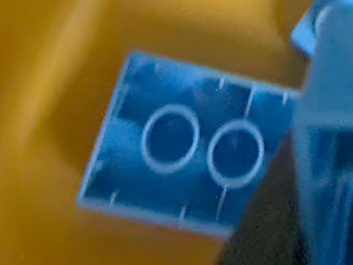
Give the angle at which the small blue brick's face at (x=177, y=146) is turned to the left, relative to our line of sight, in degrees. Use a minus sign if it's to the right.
9
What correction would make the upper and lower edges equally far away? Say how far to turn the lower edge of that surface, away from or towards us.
turn it 6 degrees towards us
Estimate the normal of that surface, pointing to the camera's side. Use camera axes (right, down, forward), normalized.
[-0.16, 0.08, -0.98]
